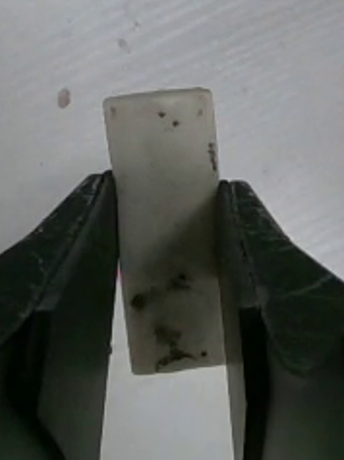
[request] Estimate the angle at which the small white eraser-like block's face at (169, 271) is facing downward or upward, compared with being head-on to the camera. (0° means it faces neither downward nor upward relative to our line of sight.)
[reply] down by 16°
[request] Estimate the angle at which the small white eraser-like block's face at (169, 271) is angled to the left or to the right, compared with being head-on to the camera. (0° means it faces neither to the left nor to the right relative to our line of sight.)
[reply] left by 2°
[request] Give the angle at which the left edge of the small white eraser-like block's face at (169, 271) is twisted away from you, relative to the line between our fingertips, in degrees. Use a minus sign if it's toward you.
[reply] 0
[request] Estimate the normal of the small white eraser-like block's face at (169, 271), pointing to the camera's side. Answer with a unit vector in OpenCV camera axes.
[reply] [-0.04, 0.23, -0.97]
